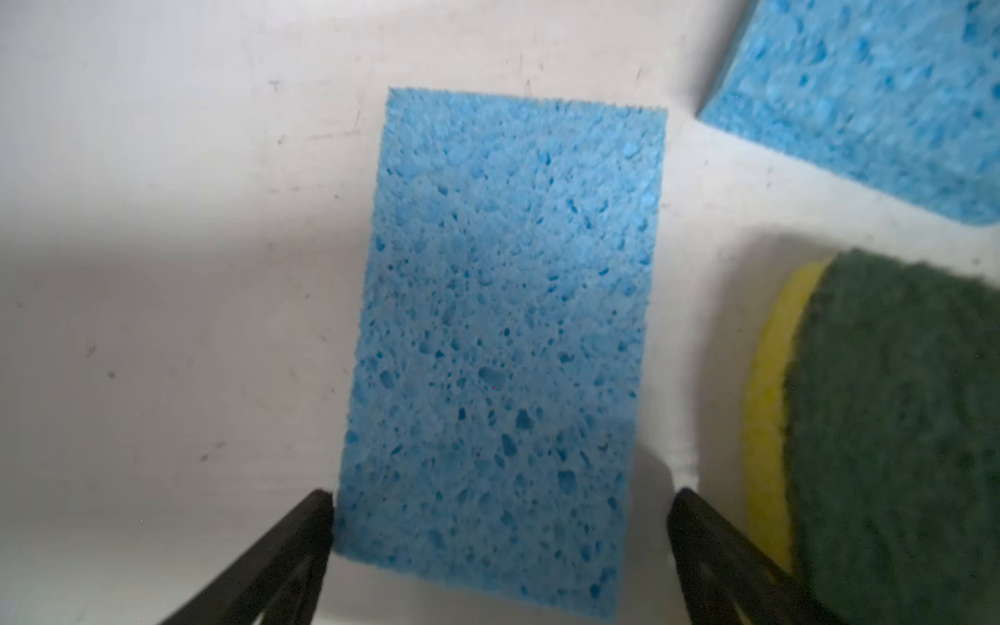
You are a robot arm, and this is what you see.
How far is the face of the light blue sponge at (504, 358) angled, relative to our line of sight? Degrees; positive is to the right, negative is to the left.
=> -4
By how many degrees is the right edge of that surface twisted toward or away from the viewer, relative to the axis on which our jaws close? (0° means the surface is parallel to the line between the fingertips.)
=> Toward the viewer by 6 degrees.
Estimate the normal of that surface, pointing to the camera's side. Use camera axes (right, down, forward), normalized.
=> [-0.09, -0.04, -1.00]
